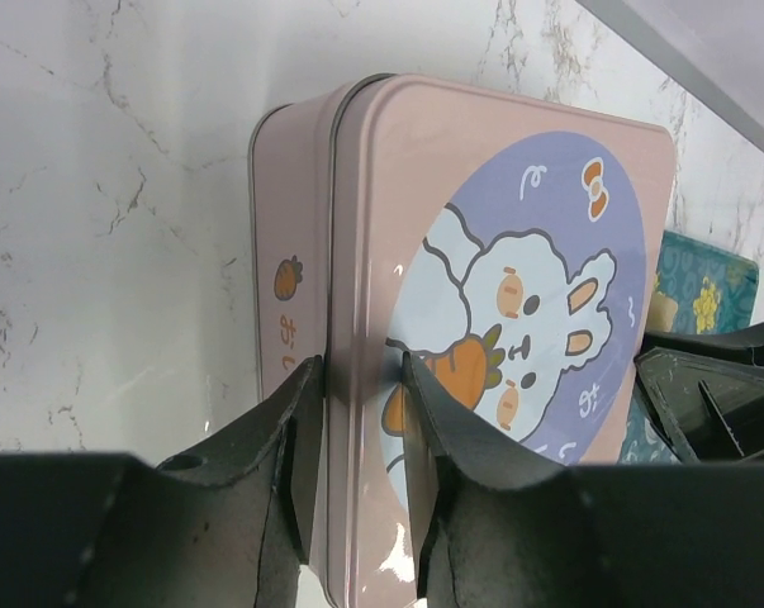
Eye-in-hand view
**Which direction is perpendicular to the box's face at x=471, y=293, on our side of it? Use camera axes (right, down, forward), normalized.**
x=0.62, y=0.21, z=-0.75

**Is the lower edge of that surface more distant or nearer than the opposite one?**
More distant.

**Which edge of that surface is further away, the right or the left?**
Right.

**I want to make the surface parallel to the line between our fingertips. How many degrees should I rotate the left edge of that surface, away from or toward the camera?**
Turn it 37° away from the camera.

